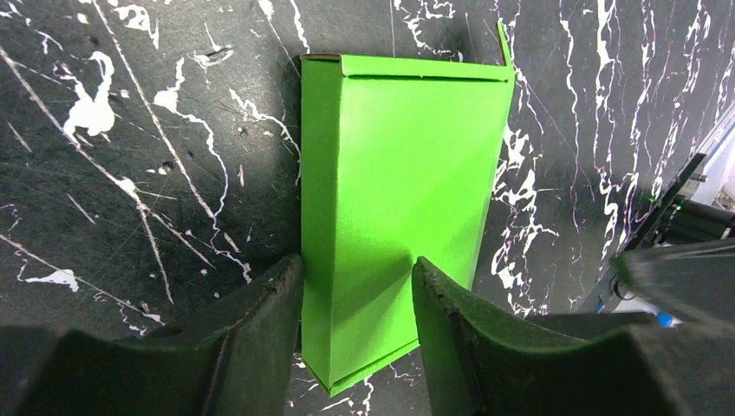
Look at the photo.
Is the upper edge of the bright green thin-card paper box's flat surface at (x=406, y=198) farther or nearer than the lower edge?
Nearer.

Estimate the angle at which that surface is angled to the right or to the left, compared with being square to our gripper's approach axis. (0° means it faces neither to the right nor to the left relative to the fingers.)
39 degrees right.

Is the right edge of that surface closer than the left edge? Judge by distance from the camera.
No.

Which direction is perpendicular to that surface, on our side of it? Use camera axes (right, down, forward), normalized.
[0.61, 0.34, -0.71]

